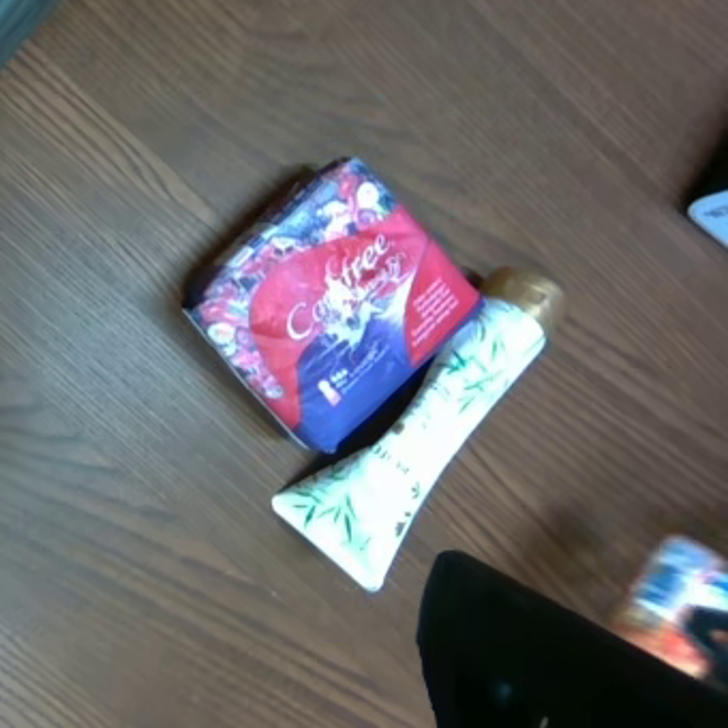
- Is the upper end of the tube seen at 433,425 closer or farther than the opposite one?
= Farther
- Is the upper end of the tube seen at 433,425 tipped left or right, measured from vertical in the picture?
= Right
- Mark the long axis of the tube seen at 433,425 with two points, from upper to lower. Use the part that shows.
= 550,280 and 326,556
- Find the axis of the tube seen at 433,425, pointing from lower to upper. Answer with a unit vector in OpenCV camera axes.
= x=0.58, y=-0.76, z=0.29
